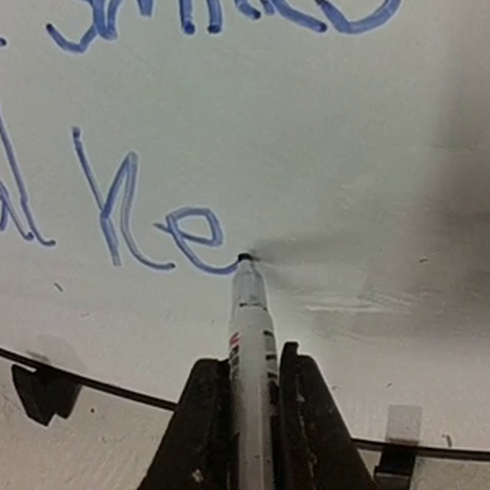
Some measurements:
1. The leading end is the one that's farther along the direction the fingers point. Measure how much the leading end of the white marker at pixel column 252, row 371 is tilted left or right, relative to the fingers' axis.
1° left.
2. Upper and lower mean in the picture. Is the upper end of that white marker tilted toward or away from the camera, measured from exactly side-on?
Away from the camera.
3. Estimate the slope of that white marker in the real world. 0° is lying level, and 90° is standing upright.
47°.
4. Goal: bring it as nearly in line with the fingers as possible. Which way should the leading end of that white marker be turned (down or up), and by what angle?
Turn it 24° up.
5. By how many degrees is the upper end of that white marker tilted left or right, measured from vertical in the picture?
2° left.
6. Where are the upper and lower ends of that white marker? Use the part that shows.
column 248, row 253 and column 255, row 489
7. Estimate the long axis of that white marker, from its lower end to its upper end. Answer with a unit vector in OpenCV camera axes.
[0.00, -0.29, 0.96]
